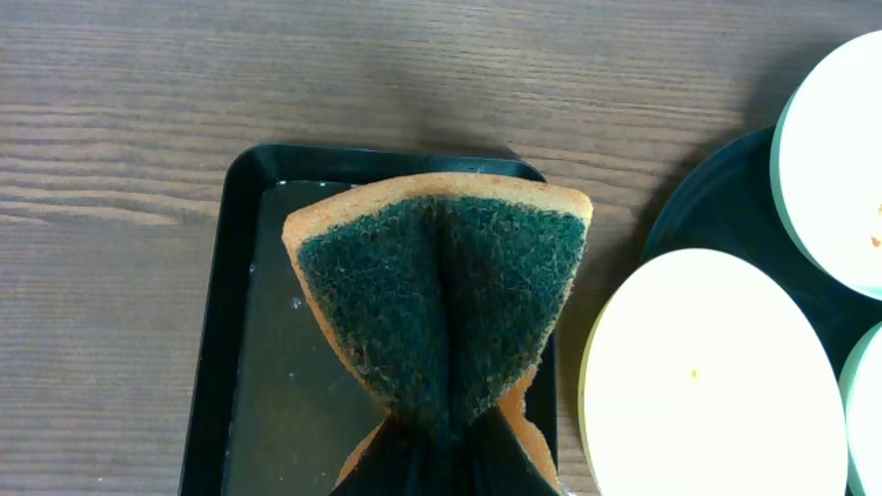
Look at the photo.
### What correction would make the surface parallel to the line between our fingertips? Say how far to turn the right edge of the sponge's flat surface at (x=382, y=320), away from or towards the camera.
turn it 4° towards the camera

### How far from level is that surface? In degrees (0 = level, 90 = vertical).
13°

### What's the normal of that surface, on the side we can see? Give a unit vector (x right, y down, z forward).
(0.06, 0.00, -1.00)

